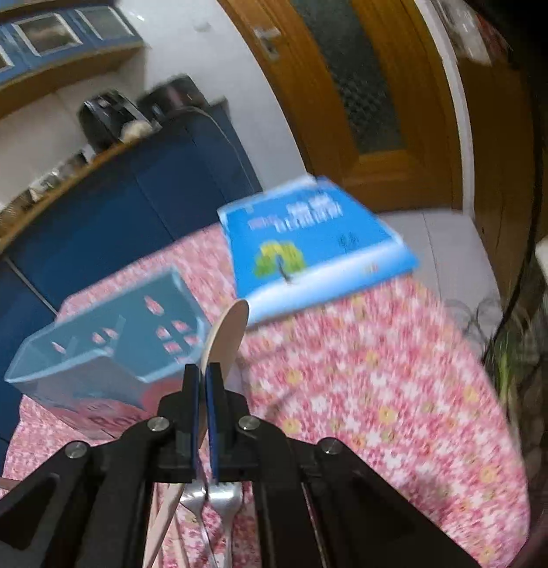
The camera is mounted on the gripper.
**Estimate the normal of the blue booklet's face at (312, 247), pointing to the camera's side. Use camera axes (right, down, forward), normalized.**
[-0.23, -0.75, -0.63]

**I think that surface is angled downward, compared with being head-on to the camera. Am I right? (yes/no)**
no

